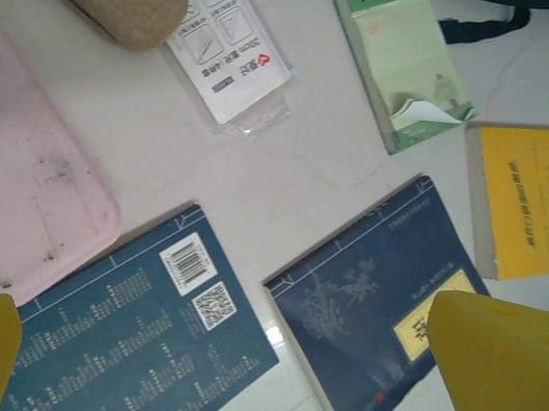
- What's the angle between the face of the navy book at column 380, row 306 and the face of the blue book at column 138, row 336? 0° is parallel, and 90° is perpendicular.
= 4°
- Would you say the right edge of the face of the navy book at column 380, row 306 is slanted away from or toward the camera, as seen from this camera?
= away
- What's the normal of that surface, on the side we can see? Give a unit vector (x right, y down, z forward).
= x=0.44, y=-0.08, z=-0.89
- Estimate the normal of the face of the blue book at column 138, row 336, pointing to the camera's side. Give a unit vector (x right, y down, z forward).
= x=0.49, y=-0.03, z=-0.87
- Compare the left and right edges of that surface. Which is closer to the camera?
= the left edge
